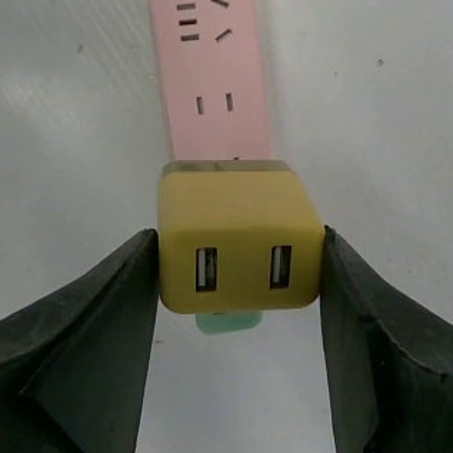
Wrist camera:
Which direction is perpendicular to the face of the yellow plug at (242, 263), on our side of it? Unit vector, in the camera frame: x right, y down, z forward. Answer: (0.10, 0.42, -0.90)
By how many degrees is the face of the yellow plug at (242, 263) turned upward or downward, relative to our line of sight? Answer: 28 degrees down
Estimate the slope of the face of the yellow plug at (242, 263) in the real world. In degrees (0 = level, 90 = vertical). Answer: 9 degrees
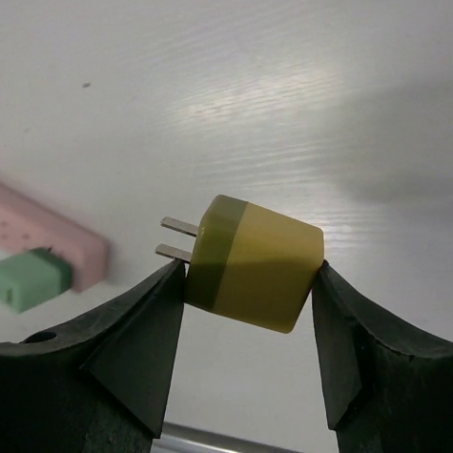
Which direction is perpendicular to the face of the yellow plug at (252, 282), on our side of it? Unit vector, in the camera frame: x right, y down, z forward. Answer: (-0.20, 0.37, -0.91)
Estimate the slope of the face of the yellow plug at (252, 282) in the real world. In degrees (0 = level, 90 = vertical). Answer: 18 degrees
